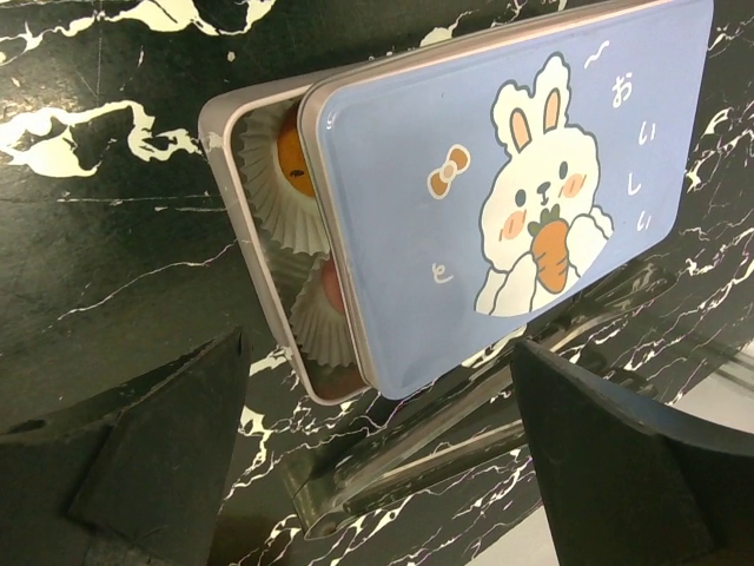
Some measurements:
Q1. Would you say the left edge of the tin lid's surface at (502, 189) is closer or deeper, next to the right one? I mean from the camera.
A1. Closer.

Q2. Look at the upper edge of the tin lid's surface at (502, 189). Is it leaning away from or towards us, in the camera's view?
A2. Towards us.

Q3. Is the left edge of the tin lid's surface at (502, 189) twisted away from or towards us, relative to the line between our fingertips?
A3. Towards us.

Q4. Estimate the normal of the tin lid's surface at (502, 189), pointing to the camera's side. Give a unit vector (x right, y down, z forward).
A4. [0.51, 0.35, -0.79]

